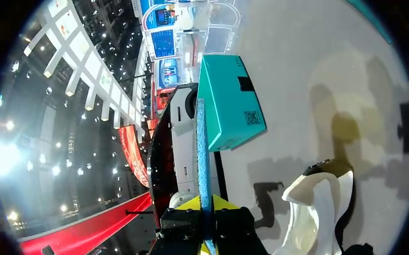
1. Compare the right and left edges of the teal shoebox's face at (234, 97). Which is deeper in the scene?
Right.
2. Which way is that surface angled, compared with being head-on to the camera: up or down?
Up.
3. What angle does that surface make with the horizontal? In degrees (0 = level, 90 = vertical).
89 degrees.
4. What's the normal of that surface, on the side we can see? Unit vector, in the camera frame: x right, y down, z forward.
x=0.12, y=-0.33, z=-0.94
